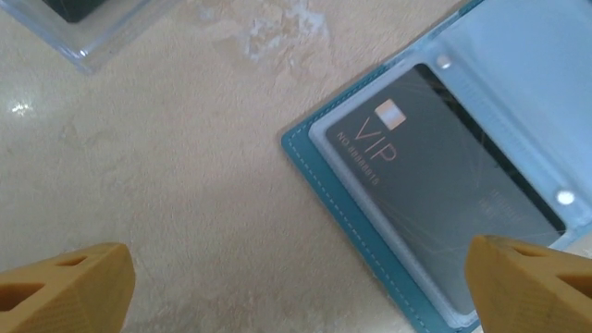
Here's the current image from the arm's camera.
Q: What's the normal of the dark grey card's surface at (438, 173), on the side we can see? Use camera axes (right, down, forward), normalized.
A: x=-0.02, y=-0.06, z=-1.00
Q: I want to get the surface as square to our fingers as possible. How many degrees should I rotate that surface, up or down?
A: Turn it down by 36°
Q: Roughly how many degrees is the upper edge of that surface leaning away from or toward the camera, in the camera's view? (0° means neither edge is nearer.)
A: Away from the camera by 3°
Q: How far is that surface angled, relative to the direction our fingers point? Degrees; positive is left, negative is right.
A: 2
